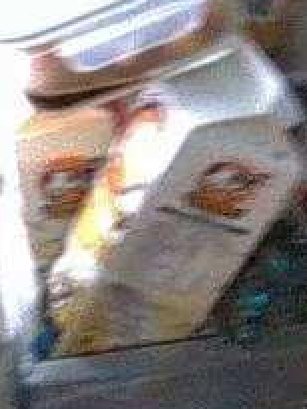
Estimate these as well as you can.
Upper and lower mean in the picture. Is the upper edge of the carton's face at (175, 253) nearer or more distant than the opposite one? nearer
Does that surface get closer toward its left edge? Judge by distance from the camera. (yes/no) yes
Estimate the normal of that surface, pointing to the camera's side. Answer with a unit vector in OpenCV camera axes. [0.17, 0.57, -0.80]
